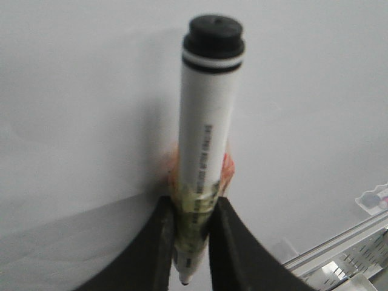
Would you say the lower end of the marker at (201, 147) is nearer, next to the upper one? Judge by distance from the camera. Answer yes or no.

No.

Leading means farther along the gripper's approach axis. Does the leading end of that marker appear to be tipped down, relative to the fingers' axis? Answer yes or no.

Yes.

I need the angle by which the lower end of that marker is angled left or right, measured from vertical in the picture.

7° left.

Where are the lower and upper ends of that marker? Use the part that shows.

(185, 284) and (216, 15)

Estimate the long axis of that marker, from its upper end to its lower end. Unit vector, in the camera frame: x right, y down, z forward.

x=-0.08, y=0.78, z=0.62

